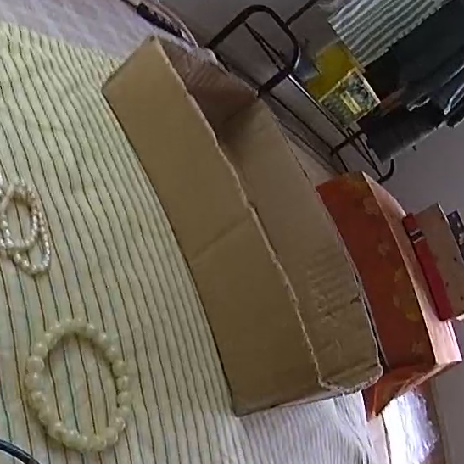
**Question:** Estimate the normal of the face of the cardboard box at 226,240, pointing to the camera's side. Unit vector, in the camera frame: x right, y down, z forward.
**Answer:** (-0.57, -0.02, -0.82)

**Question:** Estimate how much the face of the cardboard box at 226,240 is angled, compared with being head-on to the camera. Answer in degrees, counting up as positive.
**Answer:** 1

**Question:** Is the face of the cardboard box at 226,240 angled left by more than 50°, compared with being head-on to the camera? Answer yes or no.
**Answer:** no

